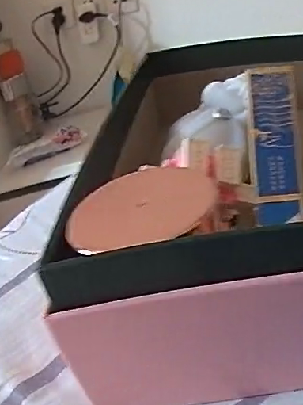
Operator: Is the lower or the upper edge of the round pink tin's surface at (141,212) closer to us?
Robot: lower
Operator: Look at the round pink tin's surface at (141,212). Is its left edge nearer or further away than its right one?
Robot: further away
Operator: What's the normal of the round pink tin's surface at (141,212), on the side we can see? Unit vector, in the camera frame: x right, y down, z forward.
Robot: [-0.23, -0.81, -0.54]
